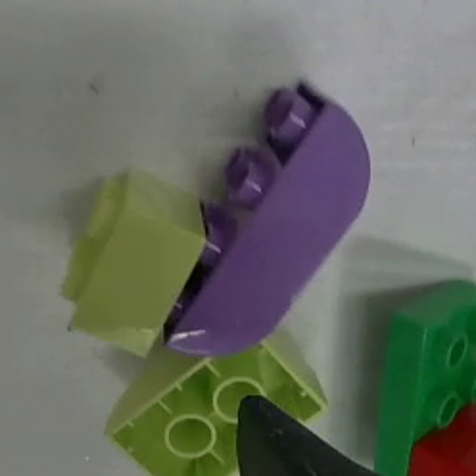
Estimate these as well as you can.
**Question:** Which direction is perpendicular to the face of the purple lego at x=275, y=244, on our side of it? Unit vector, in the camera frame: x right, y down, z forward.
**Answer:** x=0.11, y=0.33, z=-0.94

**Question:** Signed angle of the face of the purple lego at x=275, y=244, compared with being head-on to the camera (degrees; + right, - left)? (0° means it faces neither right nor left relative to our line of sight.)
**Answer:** 9

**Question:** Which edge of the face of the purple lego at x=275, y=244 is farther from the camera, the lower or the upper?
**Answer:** lower

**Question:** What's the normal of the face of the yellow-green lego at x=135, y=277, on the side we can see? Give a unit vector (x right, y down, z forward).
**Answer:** x=0.12, y=0.33, z=-0.94

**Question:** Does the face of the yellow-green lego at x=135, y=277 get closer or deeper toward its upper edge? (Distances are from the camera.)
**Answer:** closer

